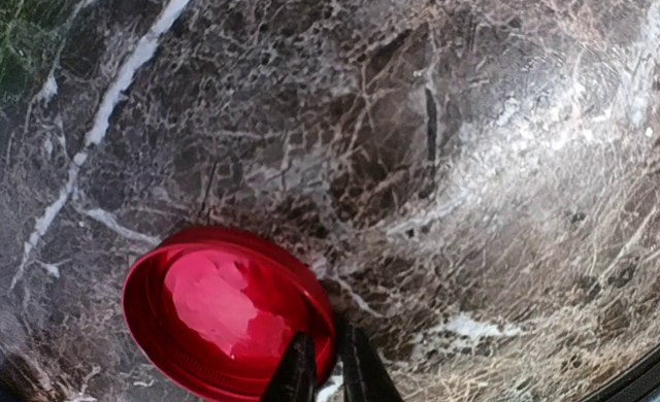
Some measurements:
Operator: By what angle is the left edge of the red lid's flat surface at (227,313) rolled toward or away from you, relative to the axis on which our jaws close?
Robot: away from me by 4 degrees
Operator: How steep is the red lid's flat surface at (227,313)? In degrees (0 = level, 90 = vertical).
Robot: 1 degree
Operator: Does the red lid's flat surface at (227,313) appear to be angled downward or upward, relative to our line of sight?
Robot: downward
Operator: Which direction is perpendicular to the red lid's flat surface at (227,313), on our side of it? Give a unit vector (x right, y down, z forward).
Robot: [-0.07, 0.38, -0.92]
